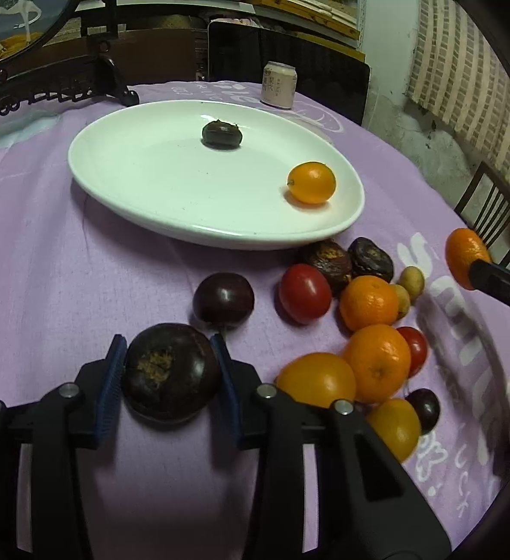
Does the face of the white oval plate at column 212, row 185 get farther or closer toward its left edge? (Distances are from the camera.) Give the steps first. Normal (right, down, forward): x=0.27, y=-0.60, z=-0.76
Result: Closer
